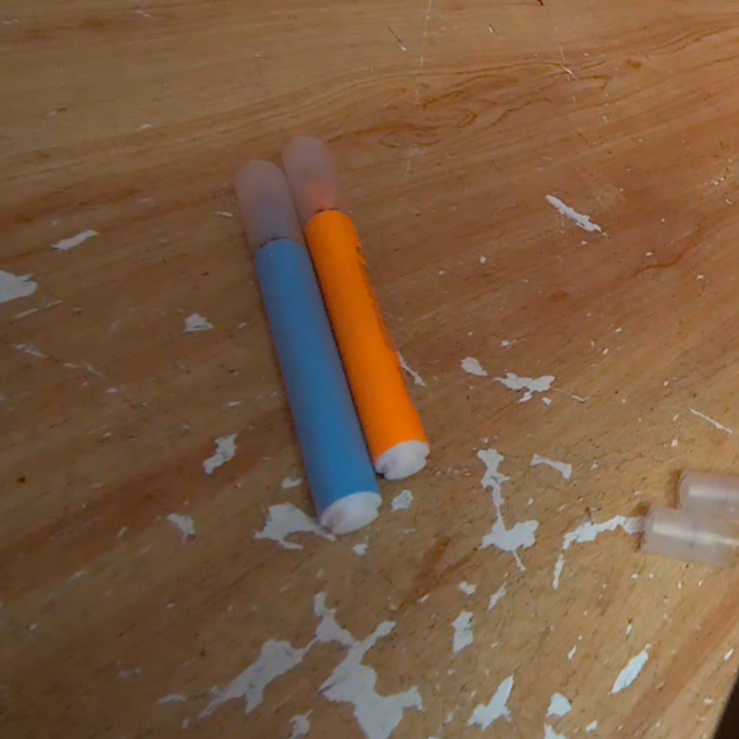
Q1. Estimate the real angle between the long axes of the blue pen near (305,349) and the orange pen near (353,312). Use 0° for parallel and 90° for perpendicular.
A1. 1 degree

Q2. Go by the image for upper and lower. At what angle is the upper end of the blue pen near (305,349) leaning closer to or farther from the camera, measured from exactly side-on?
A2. 34 degrees farther

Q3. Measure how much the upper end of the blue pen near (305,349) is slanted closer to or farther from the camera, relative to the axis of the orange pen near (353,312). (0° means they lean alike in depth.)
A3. 0 degrees

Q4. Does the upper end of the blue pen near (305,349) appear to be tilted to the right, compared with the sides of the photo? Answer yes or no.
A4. No

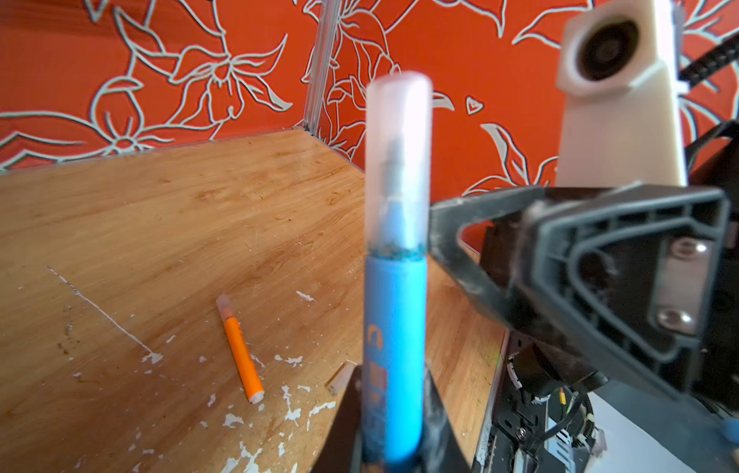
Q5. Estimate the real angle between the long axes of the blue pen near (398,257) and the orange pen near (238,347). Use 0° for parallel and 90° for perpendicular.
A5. 51 degrees

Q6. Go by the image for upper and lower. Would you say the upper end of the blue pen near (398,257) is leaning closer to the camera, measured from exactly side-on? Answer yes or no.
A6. Yes

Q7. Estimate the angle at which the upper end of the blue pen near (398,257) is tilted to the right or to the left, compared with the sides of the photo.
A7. 2 degrees left

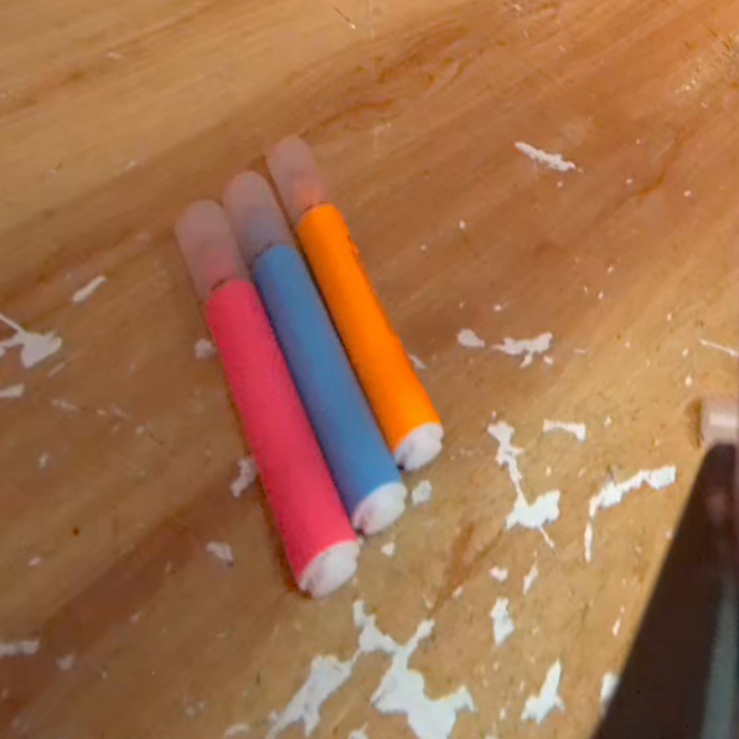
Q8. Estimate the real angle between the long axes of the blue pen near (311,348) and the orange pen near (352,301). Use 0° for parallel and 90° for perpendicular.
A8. 1 degree

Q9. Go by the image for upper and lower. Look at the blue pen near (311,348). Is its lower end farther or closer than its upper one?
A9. Closer

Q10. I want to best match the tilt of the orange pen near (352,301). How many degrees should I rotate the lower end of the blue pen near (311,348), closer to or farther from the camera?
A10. 0 degrees

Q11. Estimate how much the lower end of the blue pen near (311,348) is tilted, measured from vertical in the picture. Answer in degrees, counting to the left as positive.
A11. -23

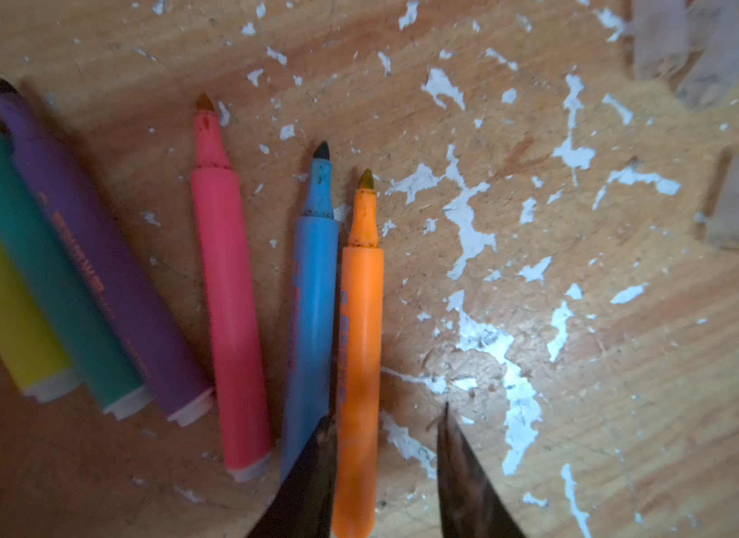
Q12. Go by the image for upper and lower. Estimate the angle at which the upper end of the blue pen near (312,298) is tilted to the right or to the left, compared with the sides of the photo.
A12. 4 degrees right

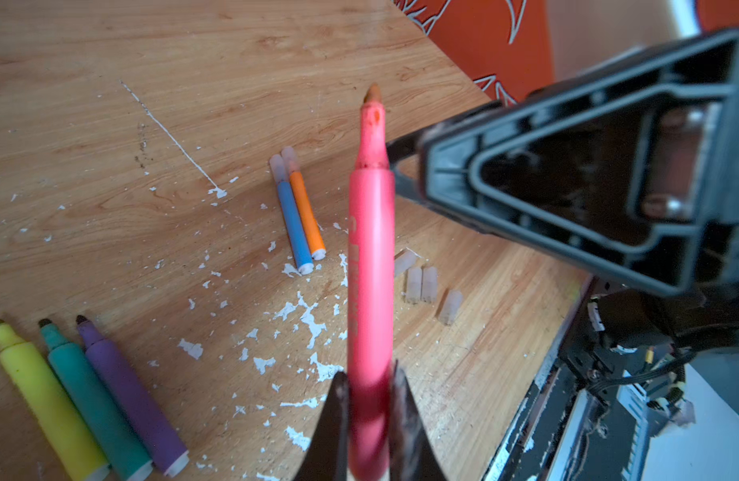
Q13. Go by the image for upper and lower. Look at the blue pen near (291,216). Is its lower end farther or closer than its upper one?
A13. Closer

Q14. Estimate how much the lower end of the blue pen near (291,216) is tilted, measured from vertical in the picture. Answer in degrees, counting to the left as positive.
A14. -16

